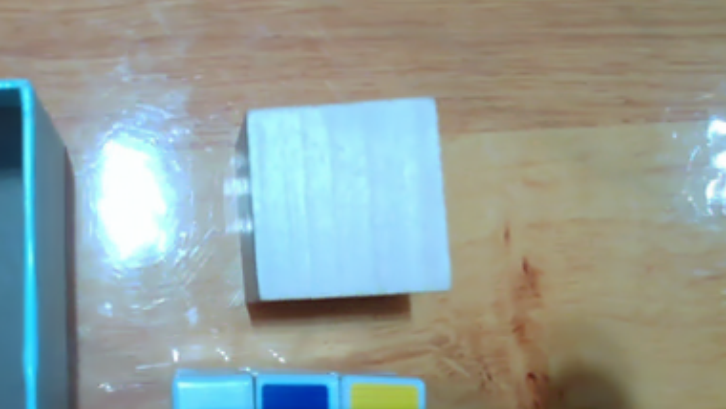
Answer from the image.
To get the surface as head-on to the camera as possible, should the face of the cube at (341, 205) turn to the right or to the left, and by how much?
turn it to the left by 11°

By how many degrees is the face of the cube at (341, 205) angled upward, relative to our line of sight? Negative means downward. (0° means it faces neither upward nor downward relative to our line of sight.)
7

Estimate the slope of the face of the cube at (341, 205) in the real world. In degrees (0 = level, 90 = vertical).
1°

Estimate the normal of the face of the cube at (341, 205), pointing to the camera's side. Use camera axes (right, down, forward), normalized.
x=0.21, y=-0.12, z=-0.97

